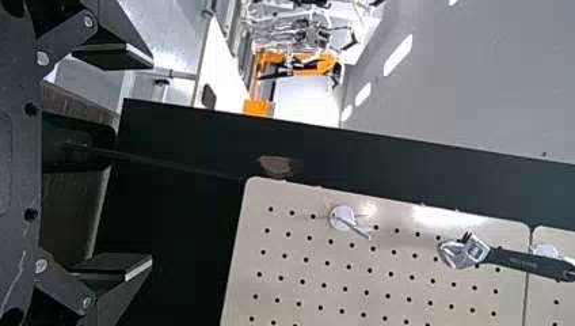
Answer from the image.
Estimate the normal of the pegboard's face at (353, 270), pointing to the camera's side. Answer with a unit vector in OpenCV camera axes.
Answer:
x=0.01, y=-0.09, z=-1.00
